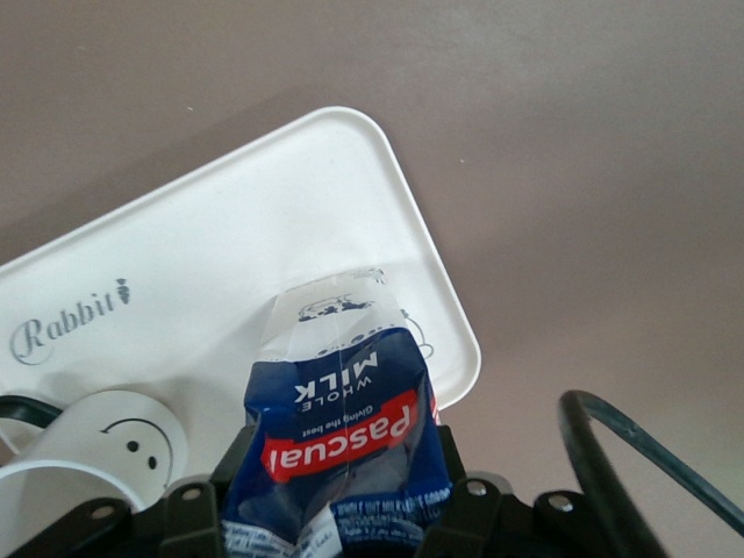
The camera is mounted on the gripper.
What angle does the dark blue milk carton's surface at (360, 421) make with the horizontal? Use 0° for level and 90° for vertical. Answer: 80 degrees
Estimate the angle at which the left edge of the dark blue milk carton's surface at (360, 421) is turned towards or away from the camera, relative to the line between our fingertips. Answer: 12 degrees away
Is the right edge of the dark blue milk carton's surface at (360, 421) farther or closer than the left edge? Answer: Closer
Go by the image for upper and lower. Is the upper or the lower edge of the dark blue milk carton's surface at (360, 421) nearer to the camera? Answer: Lower
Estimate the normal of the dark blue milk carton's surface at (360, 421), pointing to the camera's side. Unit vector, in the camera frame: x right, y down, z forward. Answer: x=-0.22, y=-0.89, z=-0.41
